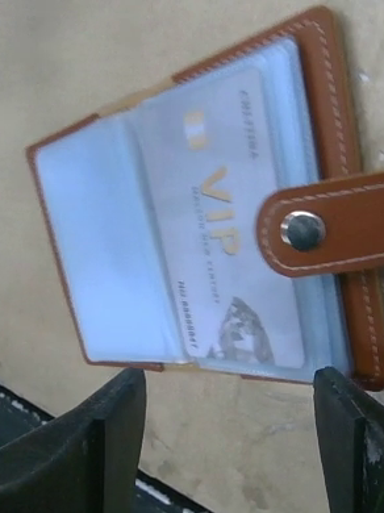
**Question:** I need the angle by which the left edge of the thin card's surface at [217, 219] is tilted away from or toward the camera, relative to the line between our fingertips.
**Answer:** 42 degrees away from the camera

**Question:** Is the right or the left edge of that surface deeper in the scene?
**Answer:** the left edge

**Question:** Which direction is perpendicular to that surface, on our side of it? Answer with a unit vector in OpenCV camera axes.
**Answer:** x=-0.72, y=0.21, z=-0.66

